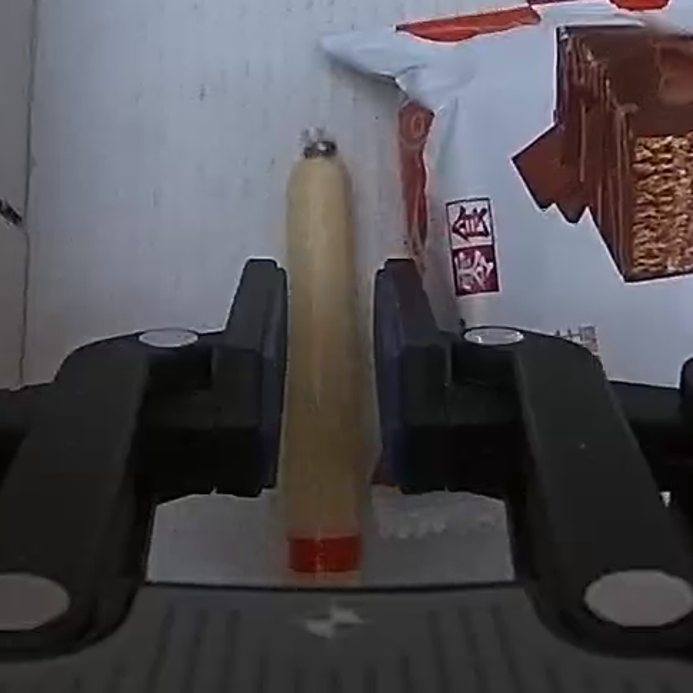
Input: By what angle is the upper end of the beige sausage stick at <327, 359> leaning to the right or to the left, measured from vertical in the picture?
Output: left by 1°
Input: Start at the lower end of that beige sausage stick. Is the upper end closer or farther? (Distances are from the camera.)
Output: farther
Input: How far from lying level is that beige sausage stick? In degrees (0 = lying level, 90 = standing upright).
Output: 8°
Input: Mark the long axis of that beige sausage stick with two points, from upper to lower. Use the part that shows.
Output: <322, 134> and <332, 582>
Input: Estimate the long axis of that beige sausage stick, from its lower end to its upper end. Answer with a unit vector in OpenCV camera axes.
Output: (-0.03, -0.98, 0.21)
